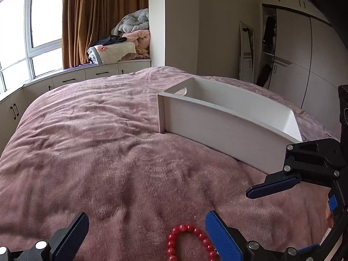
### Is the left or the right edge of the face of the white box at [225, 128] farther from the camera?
Left

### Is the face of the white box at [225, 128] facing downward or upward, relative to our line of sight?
Down

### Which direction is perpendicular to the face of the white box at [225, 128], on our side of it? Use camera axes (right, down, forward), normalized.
(-0.50, 0.55, -0.67)

